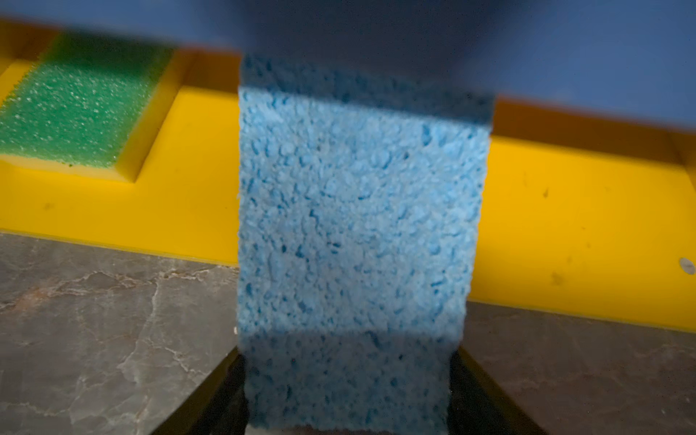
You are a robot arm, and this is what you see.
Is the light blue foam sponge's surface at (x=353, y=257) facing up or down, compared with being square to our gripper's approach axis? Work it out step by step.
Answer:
Normal (right, down, forward): x=0.02, y=0.12, z=-0.99
Fingers: x=-0.03, y=-0.47, z=0.88
Result: up
